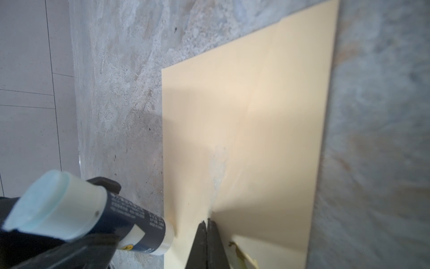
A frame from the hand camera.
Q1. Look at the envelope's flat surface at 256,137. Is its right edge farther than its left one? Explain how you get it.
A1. Normal (right, down, forward): x=-0.64, y=0.03, z=-0.77
Result: no

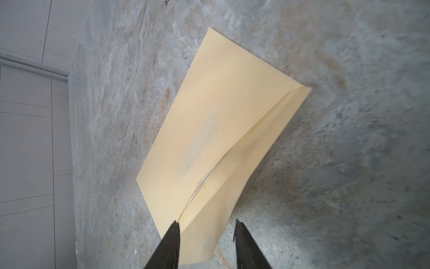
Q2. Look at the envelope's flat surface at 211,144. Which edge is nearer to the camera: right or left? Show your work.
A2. Normal (right, down, forward): x=-0.59, y=-0.08, z=-0.81
Result: right

